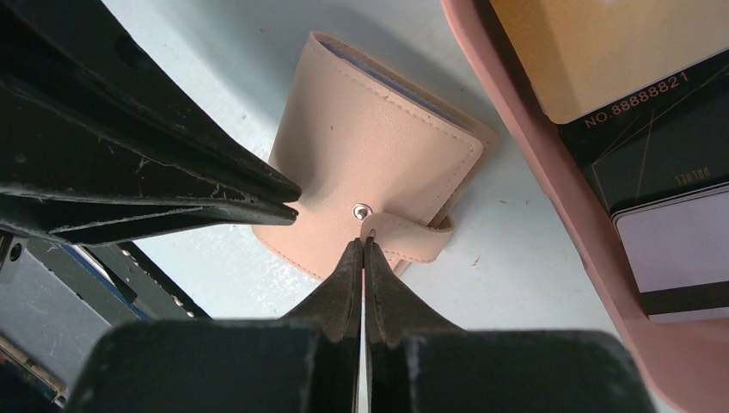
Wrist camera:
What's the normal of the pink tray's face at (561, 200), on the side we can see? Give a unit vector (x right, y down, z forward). [0.69, -0.30, -0.65]
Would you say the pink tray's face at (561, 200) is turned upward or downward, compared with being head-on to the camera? Upward
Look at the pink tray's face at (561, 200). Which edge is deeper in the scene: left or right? The right edge
